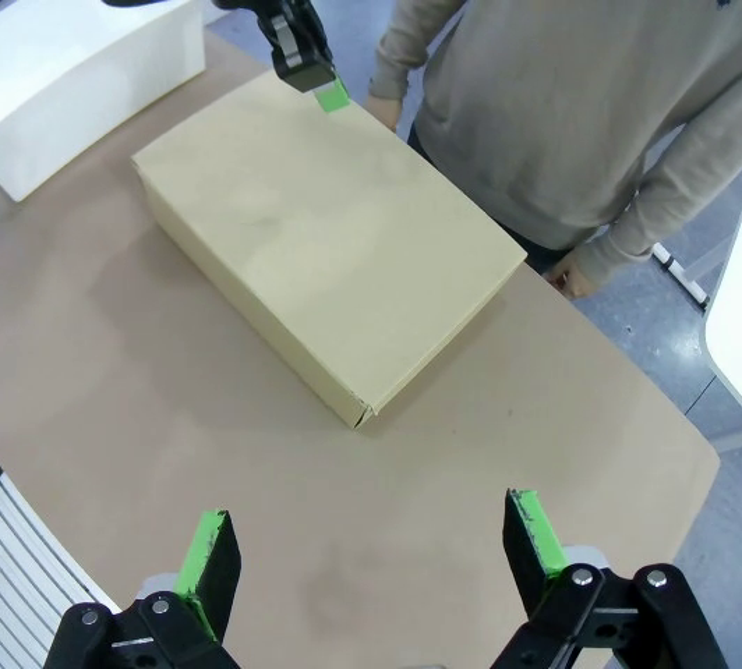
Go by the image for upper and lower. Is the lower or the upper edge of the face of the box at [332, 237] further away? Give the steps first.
Normal (right, down, forward): [0.13, -0.31, -0.94]
Result: upper

